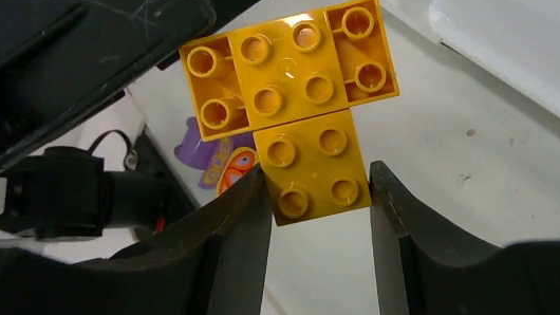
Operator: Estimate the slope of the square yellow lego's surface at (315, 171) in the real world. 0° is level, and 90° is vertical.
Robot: 45°
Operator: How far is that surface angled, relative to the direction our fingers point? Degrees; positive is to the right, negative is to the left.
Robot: 0
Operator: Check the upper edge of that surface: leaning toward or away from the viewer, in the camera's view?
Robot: Toward
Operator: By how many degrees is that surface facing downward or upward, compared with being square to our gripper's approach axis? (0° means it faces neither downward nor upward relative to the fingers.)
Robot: 43° up
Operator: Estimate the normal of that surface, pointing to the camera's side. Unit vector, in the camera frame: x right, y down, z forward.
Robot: [-0.13, 0.23, -0.96]
